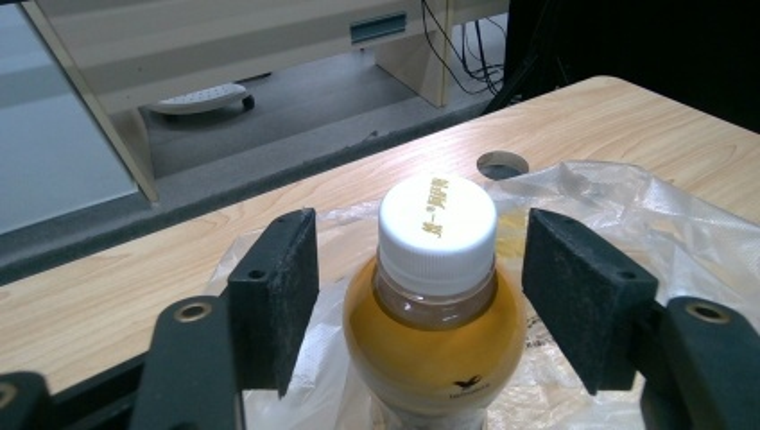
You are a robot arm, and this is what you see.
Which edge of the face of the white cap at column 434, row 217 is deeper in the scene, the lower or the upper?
upper
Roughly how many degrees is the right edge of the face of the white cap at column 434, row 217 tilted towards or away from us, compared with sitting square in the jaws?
towards by 2 degrees
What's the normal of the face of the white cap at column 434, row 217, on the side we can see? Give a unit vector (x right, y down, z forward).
(-0.04, -0.69, -0.72)
